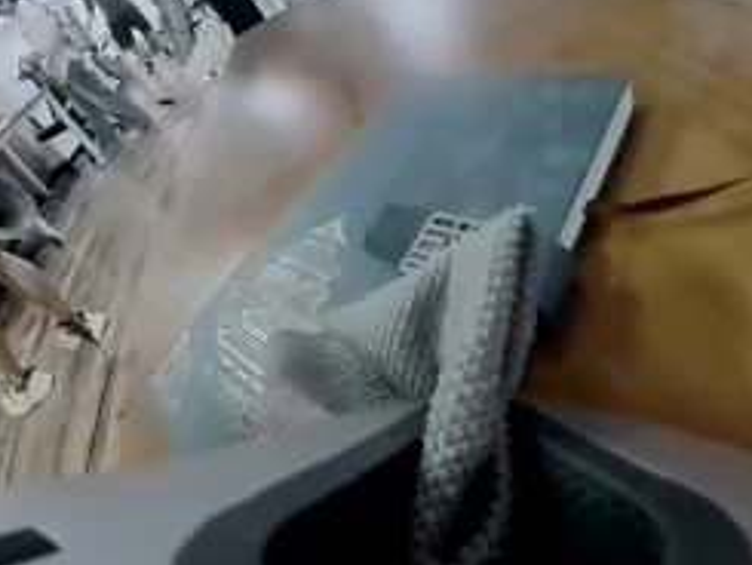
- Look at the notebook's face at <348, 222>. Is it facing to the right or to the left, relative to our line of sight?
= Left
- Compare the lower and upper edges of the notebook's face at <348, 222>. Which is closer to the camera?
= Lower
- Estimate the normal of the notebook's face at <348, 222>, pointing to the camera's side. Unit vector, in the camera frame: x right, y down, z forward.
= (-0.50, -0.54, -0.68)
